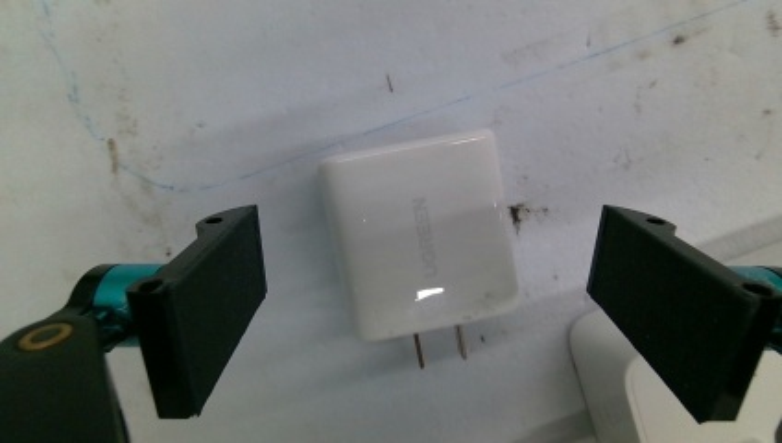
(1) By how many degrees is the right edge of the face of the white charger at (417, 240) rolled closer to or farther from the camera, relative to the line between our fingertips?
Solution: farther from the camera by 3 degrees
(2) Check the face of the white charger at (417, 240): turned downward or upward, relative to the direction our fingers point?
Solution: upward
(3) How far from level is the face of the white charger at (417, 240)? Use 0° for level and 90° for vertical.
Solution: 1 degree
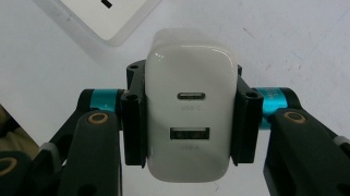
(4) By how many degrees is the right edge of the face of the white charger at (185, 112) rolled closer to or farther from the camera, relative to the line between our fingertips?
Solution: closer to the camera by 2 degrees
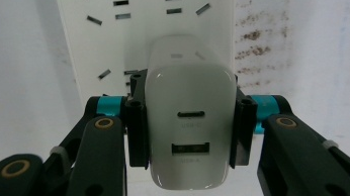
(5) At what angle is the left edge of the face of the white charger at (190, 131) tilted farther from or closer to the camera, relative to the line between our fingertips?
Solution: 0 degrees
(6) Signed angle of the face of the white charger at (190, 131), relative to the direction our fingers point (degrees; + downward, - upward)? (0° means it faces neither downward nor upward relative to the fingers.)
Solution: 2
